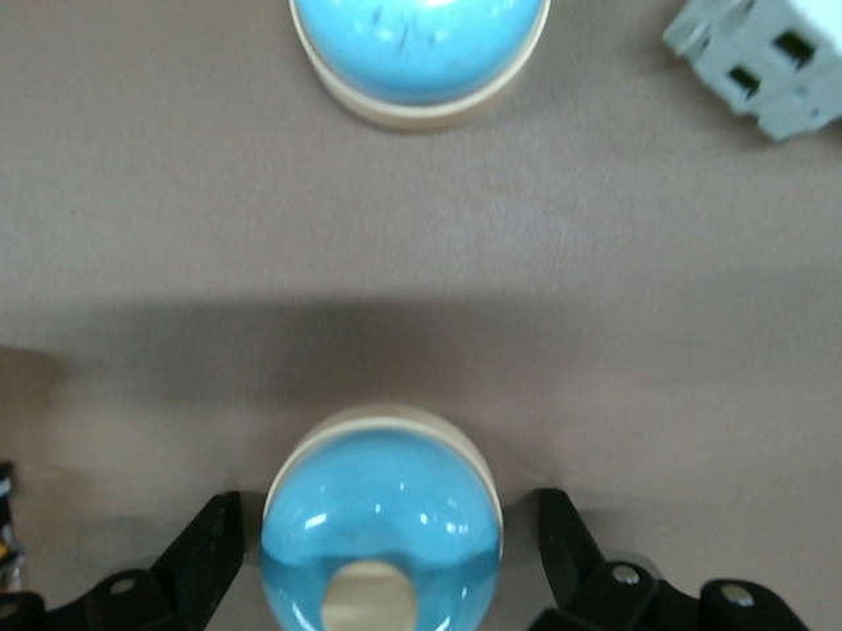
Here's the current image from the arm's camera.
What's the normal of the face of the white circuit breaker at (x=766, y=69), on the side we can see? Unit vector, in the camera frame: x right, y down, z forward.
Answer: [-0.65, 0.76, 0.05]
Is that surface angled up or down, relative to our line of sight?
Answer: down
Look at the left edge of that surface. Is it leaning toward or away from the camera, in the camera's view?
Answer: away
